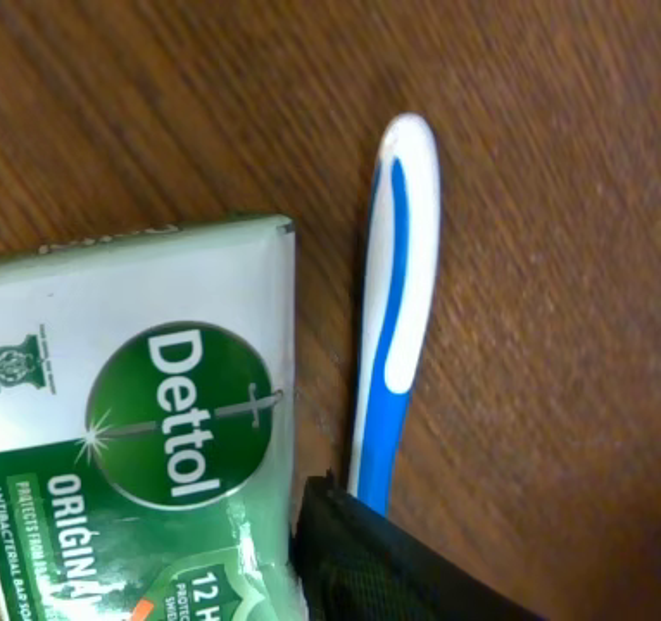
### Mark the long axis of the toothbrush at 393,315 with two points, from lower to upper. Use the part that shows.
368,511 and 417,114

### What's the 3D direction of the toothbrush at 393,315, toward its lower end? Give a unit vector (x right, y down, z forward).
x=-0.09, y=0.97, z=0.21

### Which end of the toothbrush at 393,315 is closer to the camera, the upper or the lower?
upper

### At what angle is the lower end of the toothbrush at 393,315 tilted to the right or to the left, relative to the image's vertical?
left by 7°

